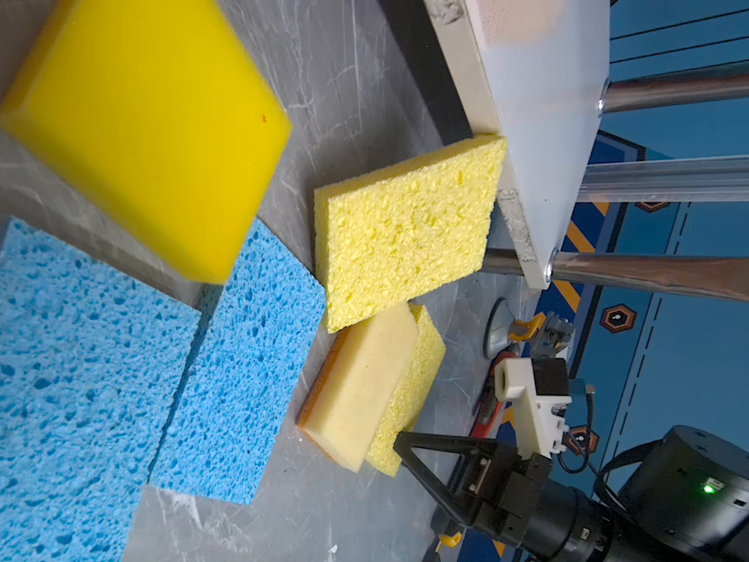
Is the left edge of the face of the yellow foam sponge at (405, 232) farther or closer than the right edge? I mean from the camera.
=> closer
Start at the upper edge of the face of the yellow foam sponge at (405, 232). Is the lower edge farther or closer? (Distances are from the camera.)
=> farther
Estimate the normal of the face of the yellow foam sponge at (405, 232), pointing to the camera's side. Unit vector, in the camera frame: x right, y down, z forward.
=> (0.63, 0.40, -0.67)
